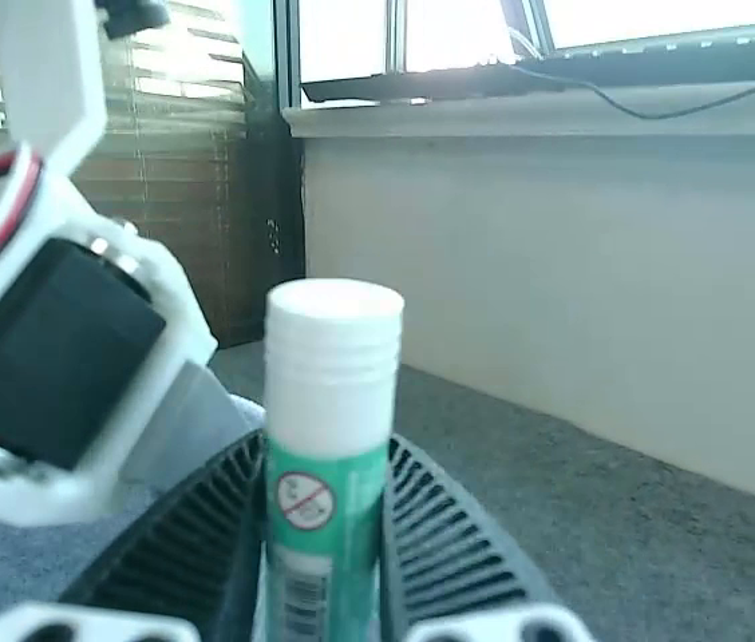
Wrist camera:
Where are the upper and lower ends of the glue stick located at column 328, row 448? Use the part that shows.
column 336, row 279 and column 318, row 641
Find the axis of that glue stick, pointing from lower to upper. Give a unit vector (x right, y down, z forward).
[0.06, -0.96, -0.26]
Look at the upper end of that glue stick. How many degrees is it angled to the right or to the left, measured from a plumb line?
2 degrees right
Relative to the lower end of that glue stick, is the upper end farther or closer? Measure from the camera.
closer
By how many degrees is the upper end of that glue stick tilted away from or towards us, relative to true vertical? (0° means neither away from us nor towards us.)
2 degrees away
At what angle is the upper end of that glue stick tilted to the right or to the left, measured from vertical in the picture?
3 degrees right
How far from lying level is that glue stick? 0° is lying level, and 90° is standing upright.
87 degrees
